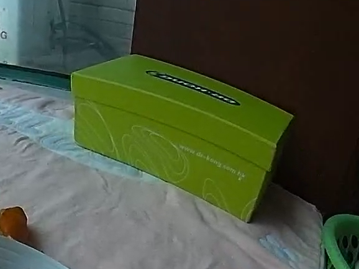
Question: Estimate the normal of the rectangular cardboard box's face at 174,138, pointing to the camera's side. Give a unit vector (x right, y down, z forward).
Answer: x=-0.39, y=0.28, z=-0.88

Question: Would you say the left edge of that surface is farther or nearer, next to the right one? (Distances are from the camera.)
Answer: Farther

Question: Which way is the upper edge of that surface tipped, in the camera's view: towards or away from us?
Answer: Towards us

